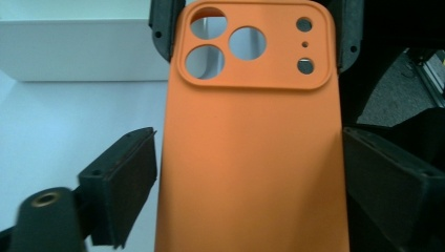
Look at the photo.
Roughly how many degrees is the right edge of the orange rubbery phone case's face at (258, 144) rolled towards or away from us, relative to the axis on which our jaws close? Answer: 1 deg towards
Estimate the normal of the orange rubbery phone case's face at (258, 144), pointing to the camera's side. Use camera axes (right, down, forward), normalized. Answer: [-0.02, -0.11, -0.99]
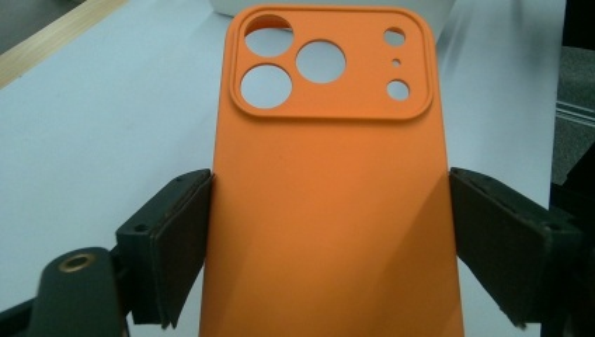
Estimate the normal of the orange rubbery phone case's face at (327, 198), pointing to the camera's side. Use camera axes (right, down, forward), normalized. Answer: [-0.01, -0.25, -0.97]
